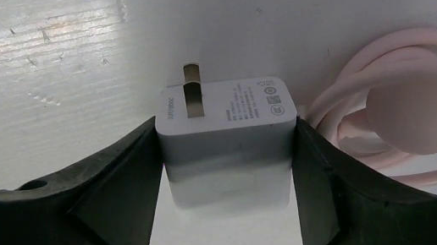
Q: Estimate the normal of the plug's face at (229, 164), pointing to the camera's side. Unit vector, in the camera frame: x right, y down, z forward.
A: x=0.07, y=0.64, z=-0.76
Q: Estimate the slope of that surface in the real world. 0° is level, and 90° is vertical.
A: 1°
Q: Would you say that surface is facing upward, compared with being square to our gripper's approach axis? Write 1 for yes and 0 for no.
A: 1
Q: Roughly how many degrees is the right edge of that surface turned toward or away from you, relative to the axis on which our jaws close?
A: 7° away from me
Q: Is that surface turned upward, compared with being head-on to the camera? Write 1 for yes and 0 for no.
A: 0
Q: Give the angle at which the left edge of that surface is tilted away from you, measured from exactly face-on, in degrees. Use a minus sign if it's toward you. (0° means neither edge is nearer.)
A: -8
